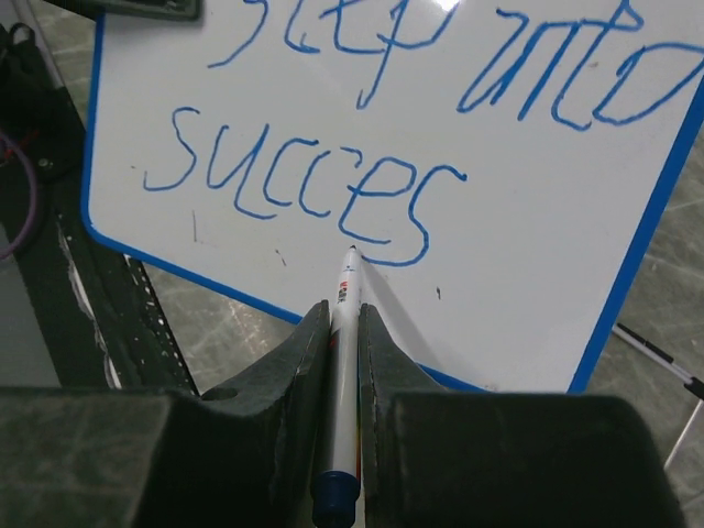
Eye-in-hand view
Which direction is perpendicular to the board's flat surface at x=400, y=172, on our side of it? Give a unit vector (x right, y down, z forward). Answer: x=-0.36, y=0.14, z=-0.92
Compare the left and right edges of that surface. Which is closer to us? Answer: Right
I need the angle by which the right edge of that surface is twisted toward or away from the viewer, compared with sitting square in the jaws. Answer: 19 deg toward
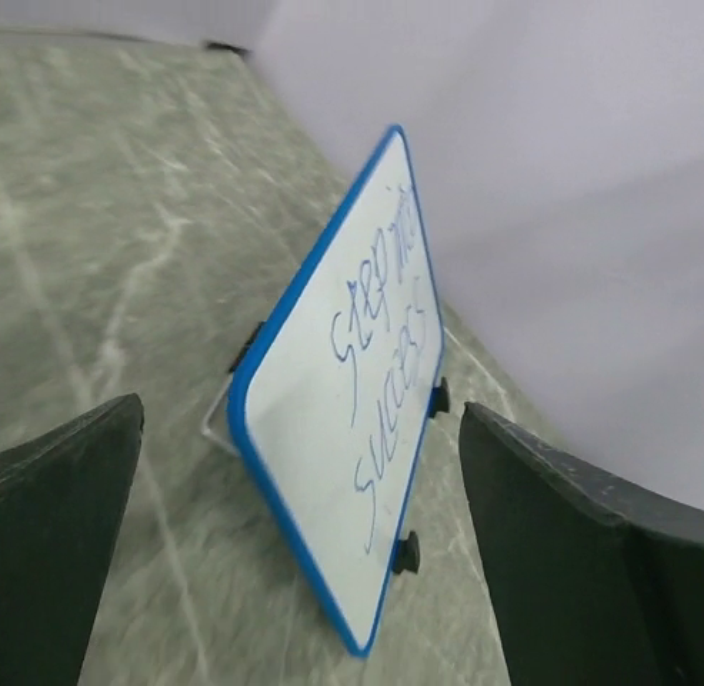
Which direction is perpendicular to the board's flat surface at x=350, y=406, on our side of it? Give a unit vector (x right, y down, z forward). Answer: x=0.93, y=-0.02, z=-0.36
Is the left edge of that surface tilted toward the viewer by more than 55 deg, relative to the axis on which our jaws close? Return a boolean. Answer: True
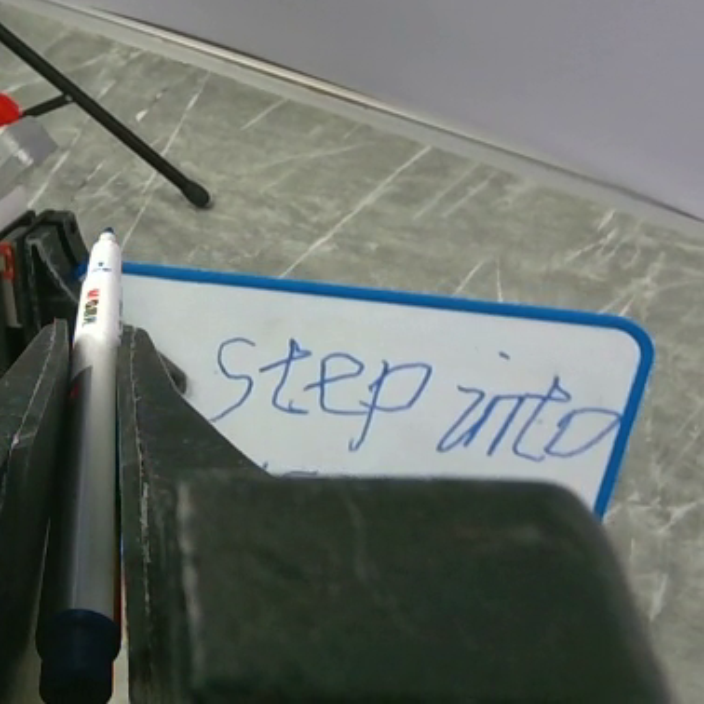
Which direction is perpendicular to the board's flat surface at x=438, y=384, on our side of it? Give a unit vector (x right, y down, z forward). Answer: x=0.03, y=0.41, z=-0.91
